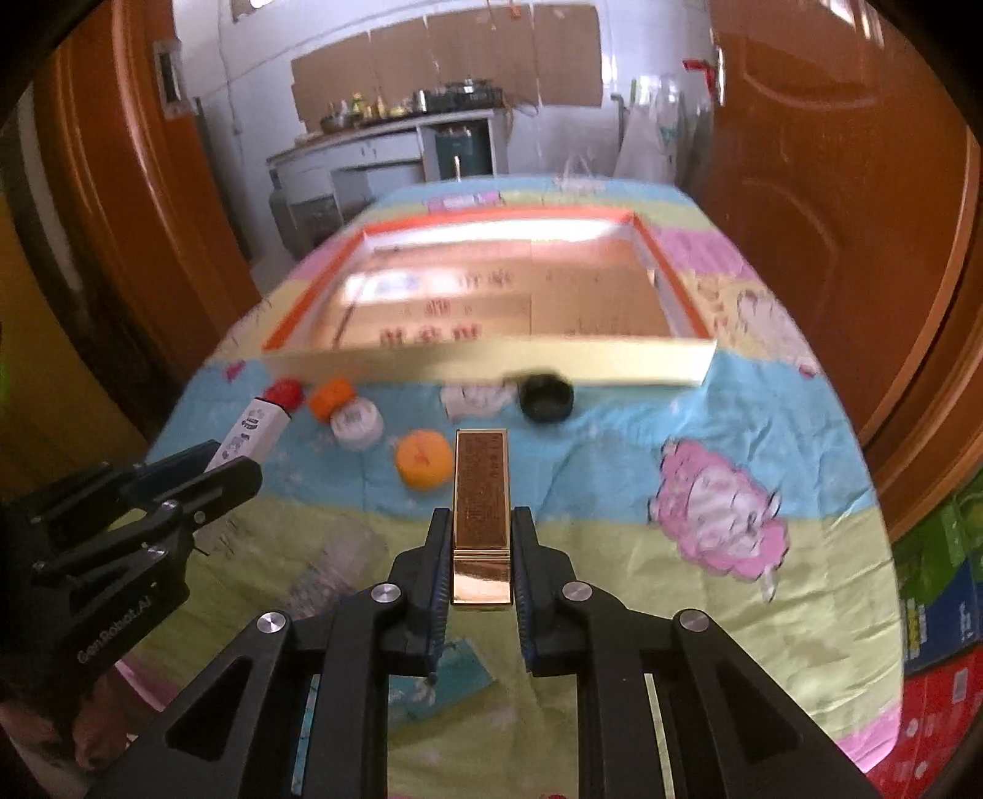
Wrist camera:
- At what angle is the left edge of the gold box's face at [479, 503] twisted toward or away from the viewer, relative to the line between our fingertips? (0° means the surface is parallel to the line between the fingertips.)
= Away from the viewer by 5 degrees.
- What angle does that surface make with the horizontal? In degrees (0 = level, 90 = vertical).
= 3 degrees.
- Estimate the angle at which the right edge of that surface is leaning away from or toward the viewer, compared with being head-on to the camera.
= Toward the viewer by 6 degrees.
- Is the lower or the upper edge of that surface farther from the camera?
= The upper edge.
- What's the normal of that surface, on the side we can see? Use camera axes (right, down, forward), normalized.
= [-0.07, -0.66, -0.75]
